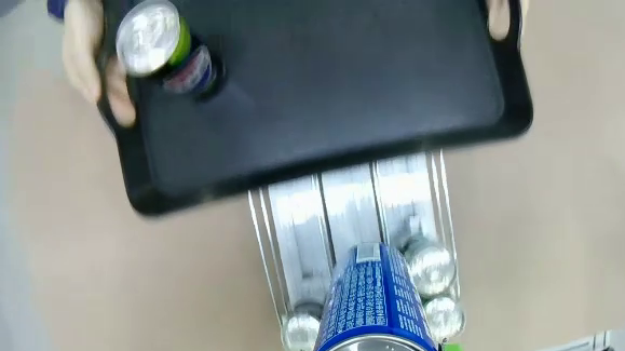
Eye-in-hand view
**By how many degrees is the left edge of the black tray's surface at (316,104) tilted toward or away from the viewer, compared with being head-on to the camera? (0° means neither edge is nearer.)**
away from the viewer by 6°

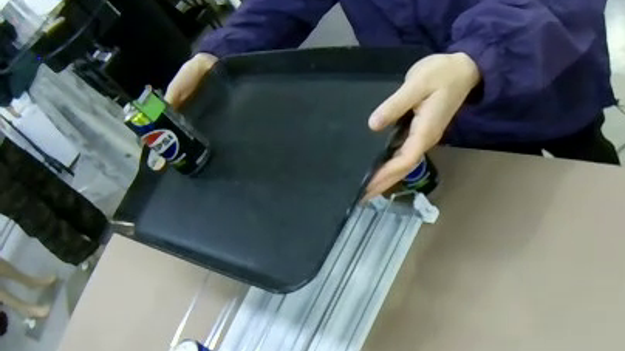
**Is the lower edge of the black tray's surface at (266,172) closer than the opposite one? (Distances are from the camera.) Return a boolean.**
true

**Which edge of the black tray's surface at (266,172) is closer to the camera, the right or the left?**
the right edge

